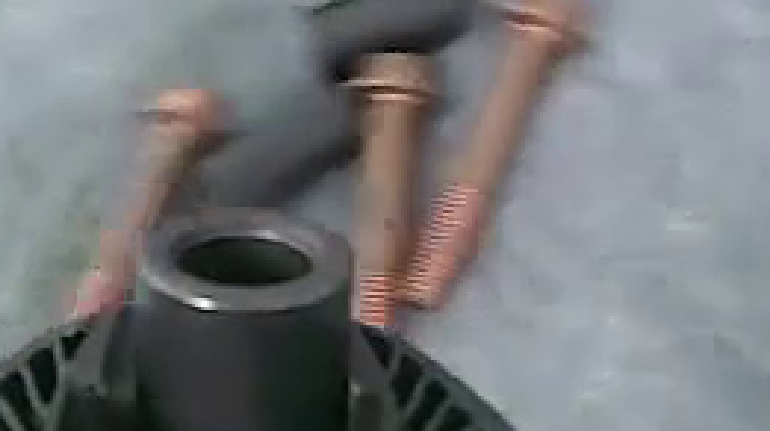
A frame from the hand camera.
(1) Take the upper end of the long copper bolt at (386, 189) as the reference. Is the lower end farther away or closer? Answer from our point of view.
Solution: Closer.
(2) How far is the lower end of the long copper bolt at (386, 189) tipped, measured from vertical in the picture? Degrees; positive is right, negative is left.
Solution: -5
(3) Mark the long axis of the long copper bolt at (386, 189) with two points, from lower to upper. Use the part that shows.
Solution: (373, 326) and (398, 52)
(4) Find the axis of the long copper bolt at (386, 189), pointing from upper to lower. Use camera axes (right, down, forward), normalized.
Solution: [-0.09, 0.96, -0.27]
